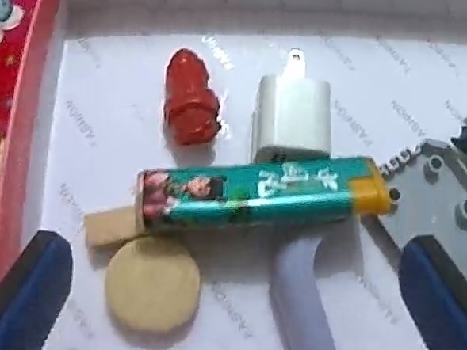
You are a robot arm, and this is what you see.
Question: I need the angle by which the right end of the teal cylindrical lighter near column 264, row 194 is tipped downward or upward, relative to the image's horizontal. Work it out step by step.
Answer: Ends: right column 391, row 185; left column 137, row 199
Result: up by 3°

